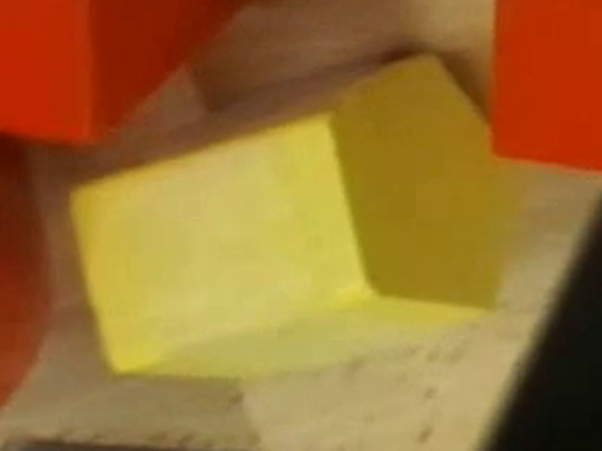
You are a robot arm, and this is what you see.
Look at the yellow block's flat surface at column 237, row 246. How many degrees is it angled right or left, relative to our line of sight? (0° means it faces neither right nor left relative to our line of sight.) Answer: Left by 39 deg.
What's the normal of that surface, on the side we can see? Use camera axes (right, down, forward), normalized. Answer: [-0.60, 0.15, -0.78]
